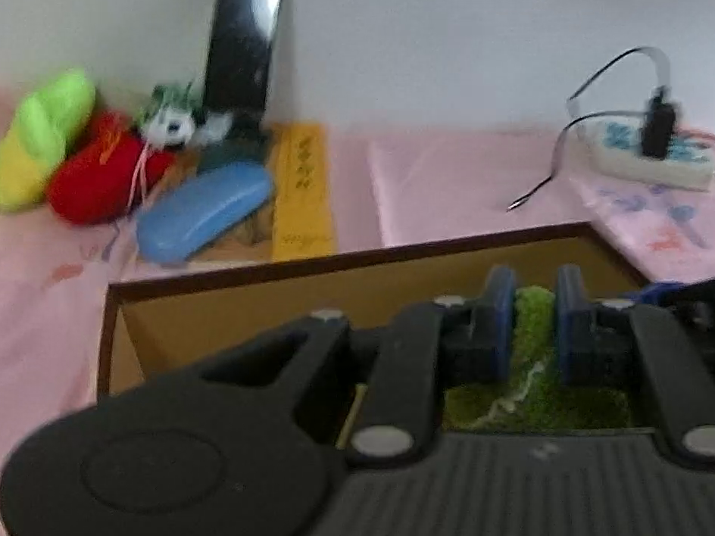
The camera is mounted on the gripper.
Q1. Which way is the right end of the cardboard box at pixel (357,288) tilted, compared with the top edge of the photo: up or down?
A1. Up

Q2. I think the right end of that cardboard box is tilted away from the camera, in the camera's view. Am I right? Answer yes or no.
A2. Yes

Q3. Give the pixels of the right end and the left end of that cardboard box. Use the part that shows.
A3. (634,224) and (83,331)

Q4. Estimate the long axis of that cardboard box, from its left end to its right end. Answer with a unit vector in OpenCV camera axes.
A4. (0.97, -0.19, 0.14)

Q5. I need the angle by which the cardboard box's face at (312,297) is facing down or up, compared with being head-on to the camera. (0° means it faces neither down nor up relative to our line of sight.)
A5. Down by 37 degrees

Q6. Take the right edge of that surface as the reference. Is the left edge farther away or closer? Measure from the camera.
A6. Closer

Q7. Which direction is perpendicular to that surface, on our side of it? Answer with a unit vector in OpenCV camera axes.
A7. (0.23, 0.55, -0.80)

